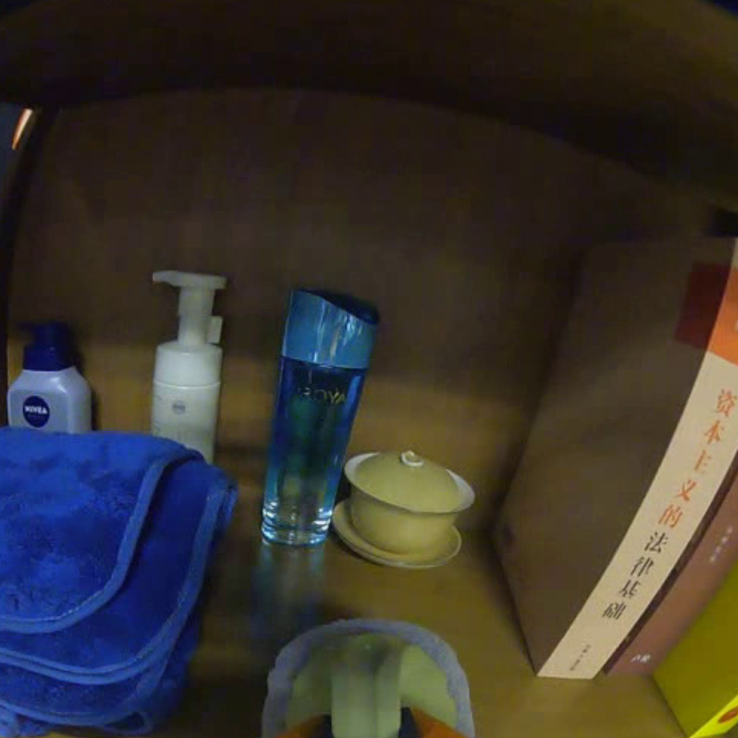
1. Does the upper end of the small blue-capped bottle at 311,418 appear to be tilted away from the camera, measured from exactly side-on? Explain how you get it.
Ends: upper 336,292; lower 290,545
Axis, lower to upper (right, down, forward): (0.19, -0.95, -0.25)
Result: No
